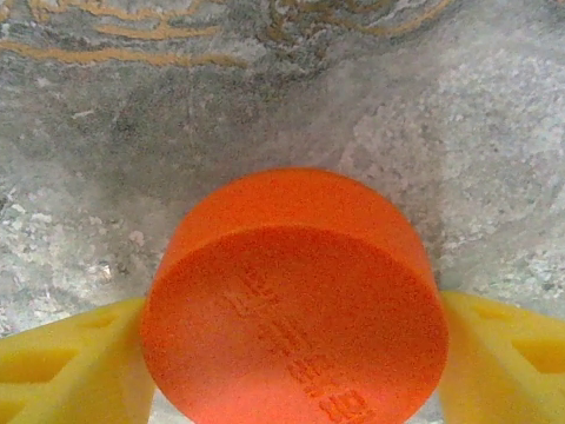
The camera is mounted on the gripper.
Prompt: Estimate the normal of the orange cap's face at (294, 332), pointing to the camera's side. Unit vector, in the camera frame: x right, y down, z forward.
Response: (-0.05, 0.49, -0.87)

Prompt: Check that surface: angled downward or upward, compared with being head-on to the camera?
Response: down

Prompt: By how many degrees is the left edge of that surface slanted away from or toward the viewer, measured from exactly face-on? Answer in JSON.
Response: {"direction": "away", "degrees": 2}

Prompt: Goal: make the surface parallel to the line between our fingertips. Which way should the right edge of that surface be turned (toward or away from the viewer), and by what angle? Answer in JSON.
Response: {"turn": "away", "degrees": 2}

